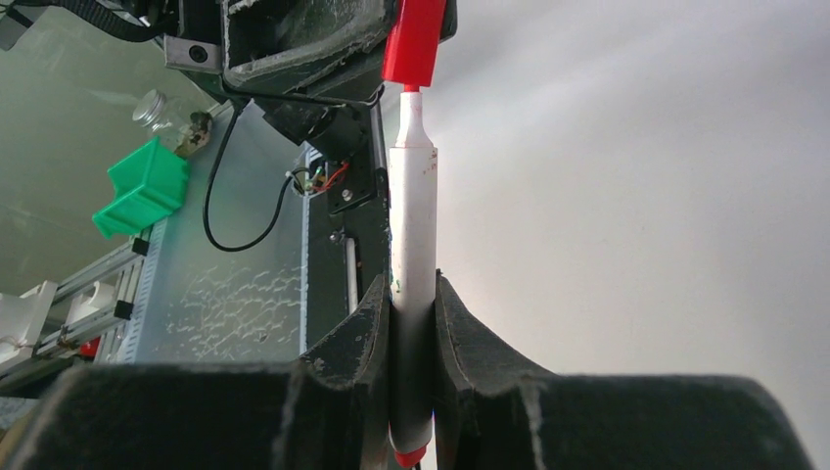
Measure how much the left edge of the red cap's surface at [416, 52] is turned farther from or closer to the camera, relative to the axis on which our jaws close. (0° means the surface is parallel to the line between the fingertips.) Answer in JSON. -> {"direction": "closer", "degrees": 20}
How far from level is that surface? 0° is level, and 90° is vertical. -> 79 degrees
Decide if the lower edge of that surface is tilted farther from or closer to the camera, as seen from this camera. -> farther
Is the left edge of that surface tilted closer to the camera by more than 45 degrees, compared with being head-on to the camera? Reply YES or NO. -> NO
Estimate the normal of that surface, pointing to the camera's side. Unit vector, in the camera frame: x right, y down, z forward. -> x=0.34, y=0.54, z=-0.77
